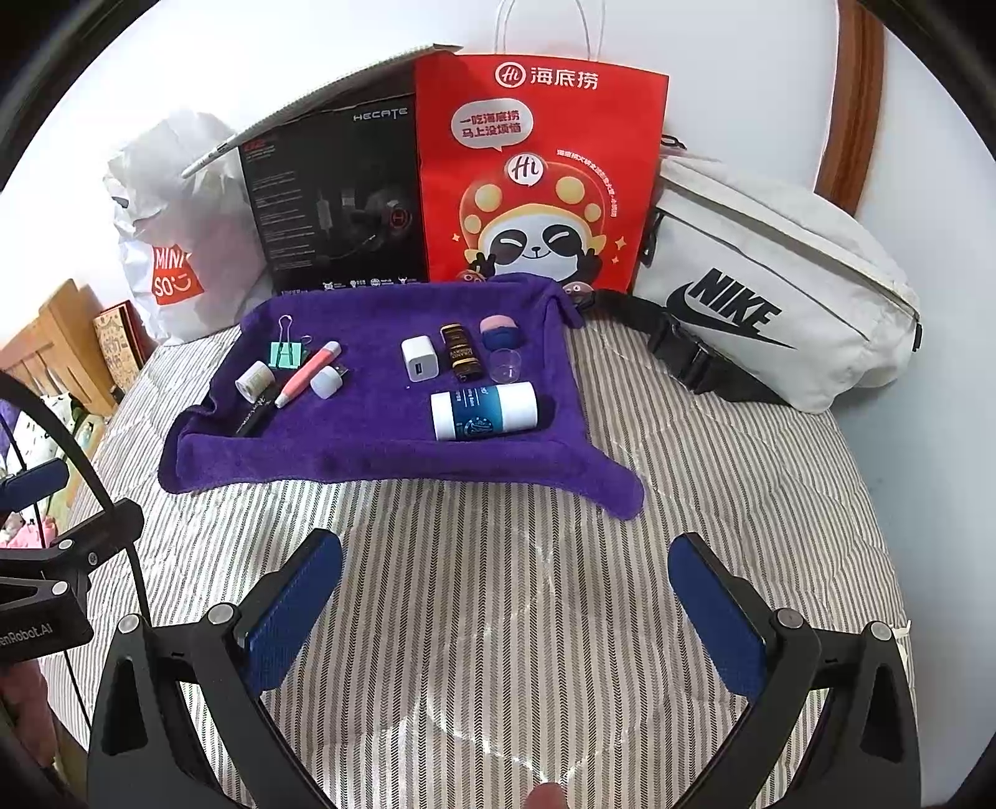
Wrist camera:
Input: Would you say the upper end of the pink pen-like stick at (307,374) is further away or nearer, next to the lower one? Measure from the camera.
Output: further away
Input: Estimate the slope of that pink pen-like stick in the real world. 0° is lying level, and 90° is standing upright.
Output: 2 deg
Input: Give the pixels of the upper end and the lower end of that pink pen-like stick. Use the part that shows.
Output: (338,343) and (276,406)
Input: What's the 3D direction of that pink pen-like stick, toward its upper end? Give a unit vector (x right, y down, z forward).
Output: [0.45, -0.68, 0.58]
